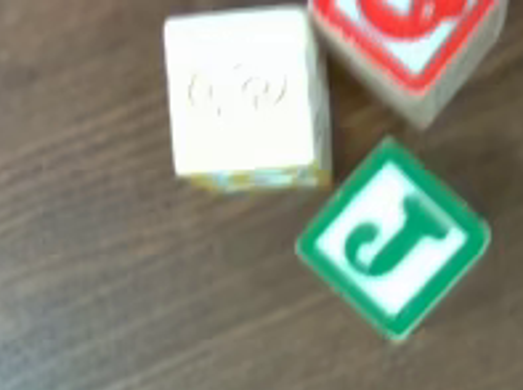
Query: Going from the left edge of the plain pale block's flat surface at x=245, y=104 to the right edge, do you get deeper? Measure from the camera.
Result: no
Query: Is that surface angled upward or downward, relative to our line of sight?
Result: up
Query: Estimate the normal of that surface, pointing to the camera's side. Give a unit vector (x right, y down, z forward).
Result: x=-0.21, y=-0.12, z=-0.97
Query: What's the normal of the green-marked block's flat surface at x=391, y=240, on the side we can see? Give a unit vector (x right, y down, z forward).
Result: x=-0.24, y=-0.09, z=-0.97
